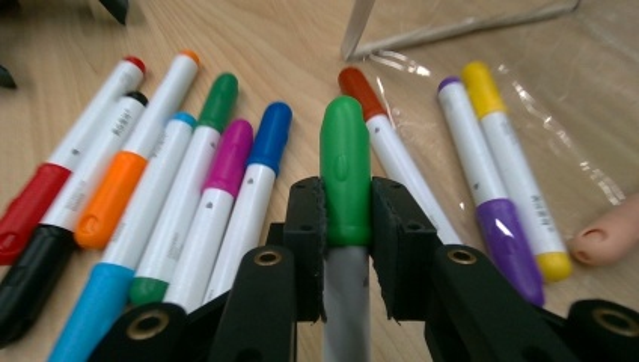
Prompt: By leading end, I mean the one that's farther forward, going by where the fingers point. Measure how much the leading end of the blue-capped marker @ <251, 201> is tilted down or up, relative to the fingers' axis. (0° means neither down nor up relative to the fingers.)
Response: 40 degrees up

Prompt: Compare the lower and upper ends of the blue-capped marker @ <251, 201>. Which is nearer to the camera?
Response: the lower end

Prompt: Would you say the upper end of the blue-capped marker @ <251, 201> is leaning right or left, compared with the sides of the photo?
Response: right

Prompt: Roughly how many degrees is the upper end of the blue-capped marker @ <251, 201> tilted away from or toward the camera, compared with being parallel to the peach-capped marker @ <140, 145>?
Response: 4 degrees toward the camera

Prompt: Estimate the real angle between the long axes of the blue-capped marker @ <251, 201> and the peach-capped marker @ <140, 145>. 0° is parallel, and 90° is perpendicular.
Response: 5 degrees

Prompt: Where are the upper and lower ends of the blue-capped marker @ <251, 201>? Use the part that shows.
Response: <285, 103> and <216, 305>

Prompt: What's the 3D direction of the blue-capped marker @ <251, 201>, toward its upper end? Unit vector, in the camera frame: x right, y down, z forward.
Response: (0.19, -0.83, 0.53)

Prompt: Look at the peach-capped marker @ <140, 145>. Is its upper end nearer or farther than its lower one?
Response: farther

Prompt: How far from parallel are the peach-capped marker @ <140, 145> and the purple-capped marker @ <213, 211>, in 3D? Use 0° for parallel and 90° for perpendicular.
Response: 4 degrees

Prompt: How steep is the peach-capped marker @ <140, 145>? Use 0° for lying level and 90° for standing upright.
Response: 2 degrees

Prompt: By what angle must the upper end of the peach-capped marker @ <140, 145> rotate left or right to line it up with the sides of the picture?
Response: turn it 30 degrees left

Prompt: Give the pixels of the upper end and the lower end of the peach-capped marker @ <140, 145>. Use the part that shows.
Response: <193, 53> and <82, 246>

